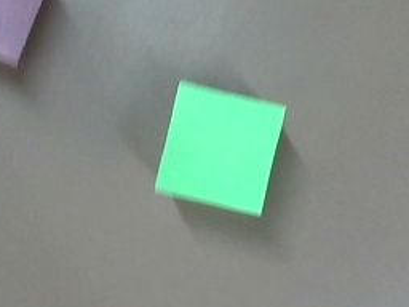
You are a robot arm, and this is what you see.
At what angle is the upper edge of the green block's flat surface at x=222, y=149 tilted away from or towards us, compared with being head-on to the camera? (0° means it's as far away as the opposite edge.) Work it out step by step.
Normal (right, down, forward): (-0.08, -0.08, -0.99)
Result: 5° away

